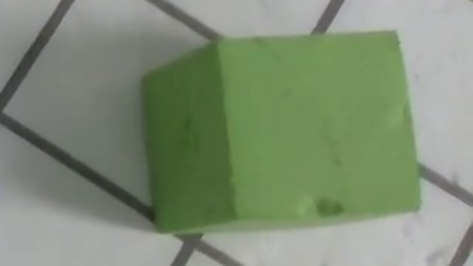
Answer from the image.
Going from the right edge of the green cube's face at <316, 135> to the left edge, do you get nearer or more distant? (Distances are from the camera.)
Nearer.
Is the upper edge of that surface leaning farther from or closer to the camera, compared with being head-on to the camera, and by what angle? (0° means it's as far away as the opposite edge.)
Farther by 11 degrees.
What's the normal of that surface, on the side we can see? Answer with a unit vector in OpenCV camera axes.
(0.44, -0.17, -0.88)
